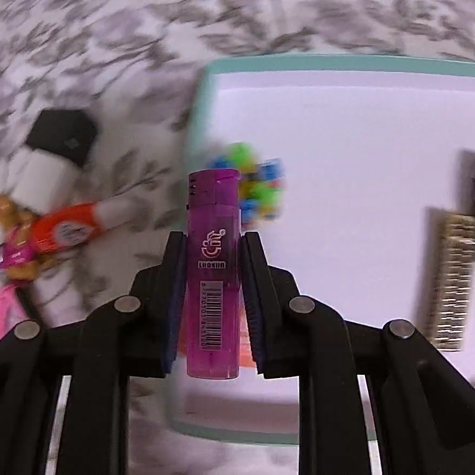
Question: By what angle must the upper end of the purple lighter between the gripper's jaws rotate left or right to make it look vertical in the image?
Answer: Turn it right by 2 deg.

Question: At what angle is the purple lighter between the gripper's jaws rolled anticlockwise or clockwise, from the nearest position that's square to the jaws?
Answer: Anticlockwise by 2 deg.

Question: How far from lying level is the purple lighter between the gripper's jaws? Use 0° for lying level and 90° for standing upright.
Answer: 10 deg.

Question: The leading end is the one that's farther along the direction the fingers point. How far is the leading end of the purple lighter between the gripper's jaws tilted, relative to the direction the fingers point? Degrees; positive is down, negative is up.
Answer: -57

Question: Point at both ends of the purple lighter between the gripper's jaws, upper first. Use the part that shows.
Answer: (209, 169) and (215, 379)

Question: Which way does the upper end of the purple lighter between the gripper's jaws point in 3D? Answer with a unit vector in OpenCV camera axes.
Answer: (-0.04, -1.00, 0.06)

